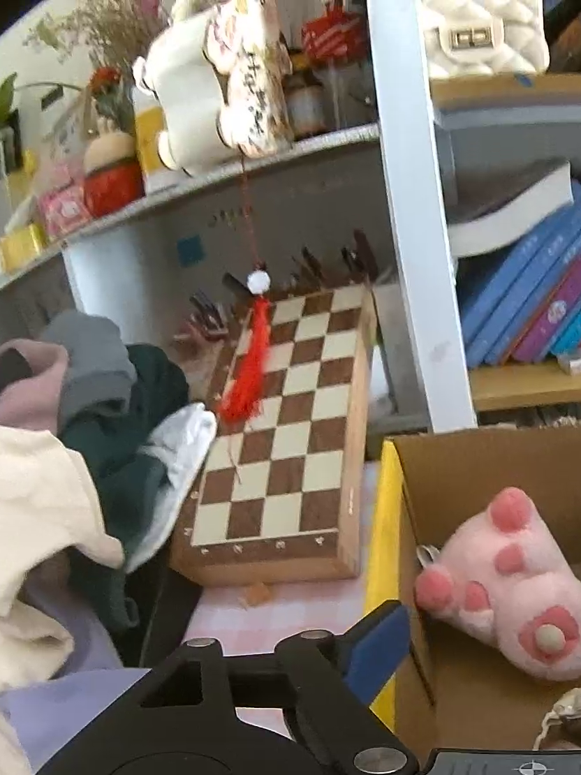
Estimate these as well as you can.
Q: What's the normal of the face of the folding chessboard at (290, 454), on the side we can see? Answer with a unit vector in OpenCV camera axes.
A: (-0.39, -0.62, -0.68)
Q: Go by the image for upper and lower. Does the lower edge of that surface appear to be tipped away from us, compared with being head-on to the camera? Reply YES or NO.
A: NO
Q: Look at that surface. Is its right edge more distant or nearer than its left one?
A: Nearer.
